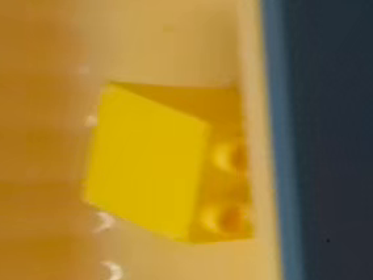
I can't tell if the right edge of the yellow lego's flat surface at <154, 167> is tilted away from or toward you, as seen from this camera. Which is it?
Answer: Toward me.
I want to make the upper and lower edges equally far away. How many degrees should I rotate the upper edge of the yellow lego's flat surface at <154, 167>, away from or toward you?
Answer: Turn it 3 degrees away from me.
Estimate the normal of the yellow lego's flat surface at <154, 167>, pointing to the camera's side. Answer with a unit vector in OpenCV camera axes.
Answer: x=-0.82, y=0.01, z=-0.57
